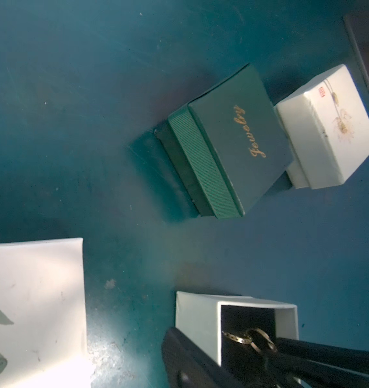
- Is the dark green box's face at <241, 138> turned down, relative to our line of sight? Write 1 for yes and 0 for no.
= 0
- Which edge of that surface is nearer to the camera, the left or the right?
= the left edge
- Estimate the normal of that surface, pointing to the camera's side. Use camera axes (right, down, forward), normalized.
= x=0.75, y=-0.13, z=-0.65
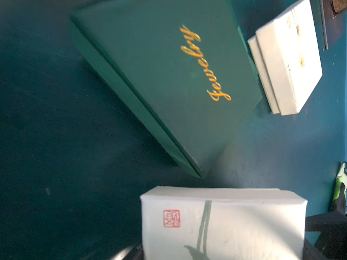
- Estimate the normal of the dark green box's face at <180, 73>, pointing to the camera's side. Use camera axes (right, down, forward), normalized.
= x=0.41, y=-0.01, z=-0.91
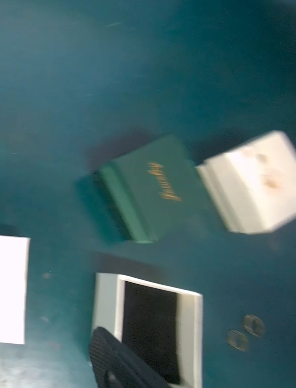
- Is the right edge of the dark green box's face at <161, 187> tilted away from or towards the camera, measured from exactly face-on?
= away from the camera
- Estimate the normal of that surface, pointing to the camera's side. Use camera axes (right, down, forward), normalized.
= x=0.70, y=-0.21, z=-0.68
